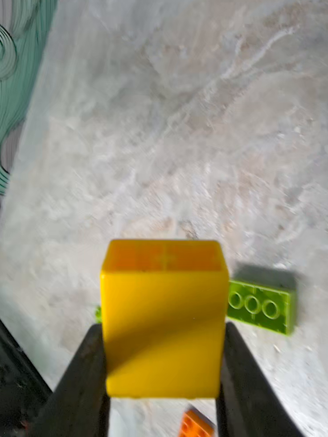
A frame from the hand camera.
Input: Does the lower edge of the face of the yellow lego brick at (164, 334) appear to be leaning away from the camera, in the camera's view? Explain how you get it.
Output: Normal (right, down, forward): [0.01, 0.37, -0.93]
Result: Yes.
